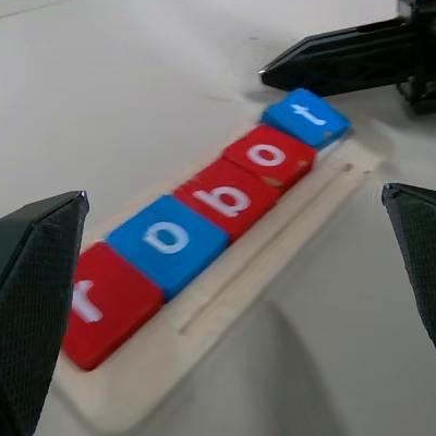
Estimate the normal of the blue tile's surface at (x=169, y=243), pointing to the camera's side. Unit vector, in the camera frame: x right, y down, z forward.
(0.11, -0.66, -0.75)
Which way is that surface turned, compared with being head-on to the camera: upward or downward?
up
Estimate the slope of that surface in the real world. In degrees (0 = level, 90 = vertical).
2 deg
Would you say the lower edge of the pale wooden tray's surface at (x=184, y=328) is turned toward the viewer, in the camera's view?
yes
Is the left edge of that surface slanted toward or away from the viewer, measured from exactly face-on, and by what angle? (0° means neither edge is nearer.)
toward by 7 deg
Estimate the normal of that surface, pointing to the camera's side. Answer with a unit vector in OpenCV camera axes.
(0.18, -0.61, -0.78)
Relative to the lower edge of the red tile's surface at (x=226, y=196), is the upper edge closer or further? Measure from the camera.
further
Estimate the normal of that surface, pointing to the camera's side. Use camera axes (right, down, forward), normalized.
(0.10, -0.68, -0.72)
